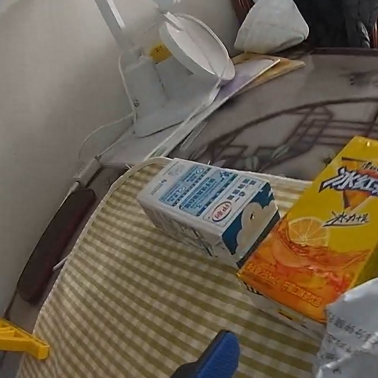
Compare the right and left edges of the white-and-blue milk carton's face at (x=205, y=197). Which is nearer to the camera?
right
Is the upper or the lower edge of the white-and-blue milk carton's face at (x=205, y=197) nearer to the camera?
lower
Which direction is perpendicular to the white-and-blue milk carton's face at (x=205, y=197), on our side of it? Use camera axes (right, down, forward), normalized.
[-0.43, -0.73, -0.53]
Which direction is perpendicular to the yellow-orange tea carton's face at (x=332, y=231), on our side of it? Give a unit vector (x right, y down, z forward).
[-0.45, -0.72, -0.52]
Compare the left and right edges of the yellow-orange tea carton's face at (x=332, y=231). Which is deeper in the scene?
left
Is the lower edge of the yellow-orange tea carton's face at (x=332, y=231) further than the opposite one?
no
